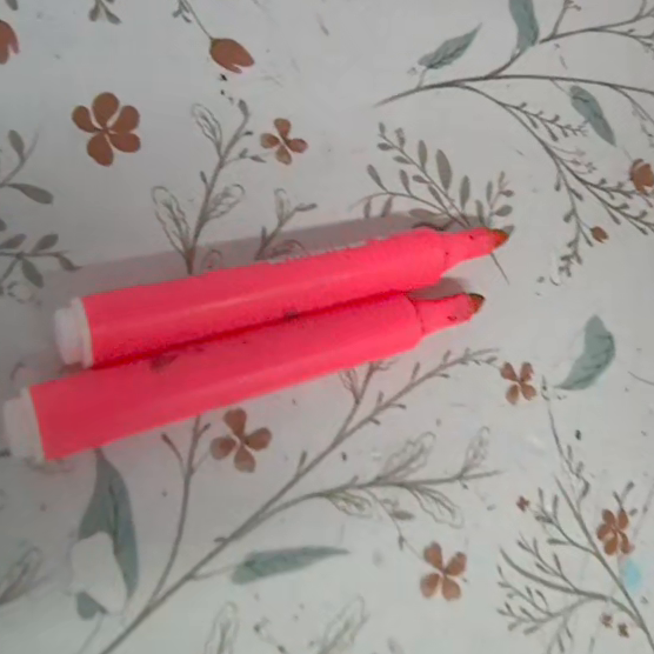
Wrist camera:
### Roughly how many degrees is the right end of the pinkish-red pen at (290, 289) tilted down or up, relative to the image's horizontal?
13° up

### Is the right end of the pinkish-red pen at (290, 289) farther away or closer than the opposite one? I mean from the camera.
farther away

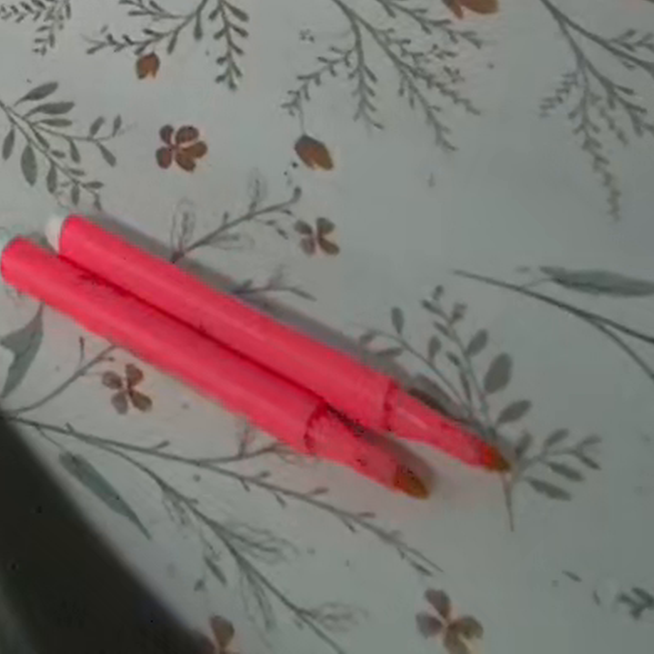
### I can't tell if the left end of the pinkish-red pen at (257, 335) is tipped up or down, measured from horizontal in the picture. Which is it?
up

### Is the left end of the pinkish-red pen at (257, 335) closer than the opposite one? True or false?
false

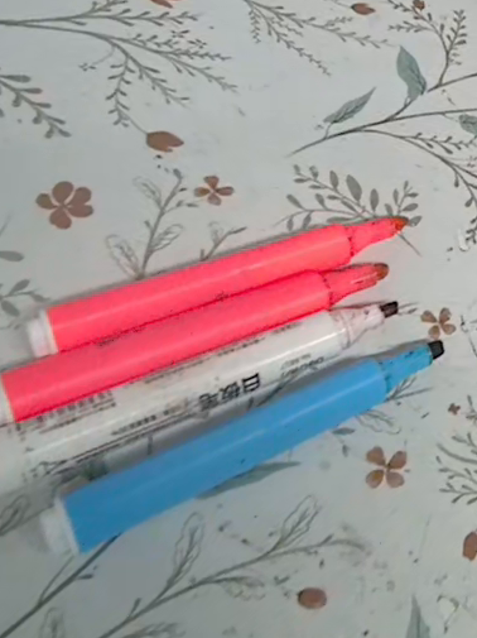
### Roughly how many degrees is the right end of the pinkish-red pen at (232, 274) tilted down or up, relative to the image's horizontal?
17° up

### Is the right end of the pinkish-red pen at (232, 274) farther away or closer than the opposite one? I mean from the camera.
farther away

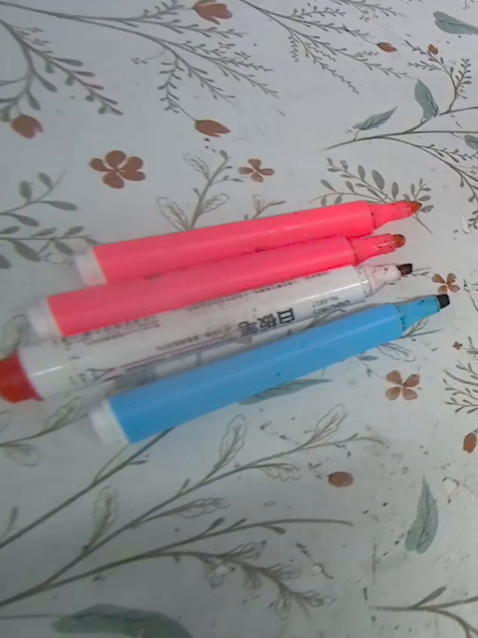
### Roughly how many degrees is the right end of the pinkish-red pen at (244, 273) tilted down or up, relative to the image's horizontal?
13° up

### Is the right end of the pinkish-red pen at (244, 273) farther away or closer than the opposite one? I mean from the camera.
farther away

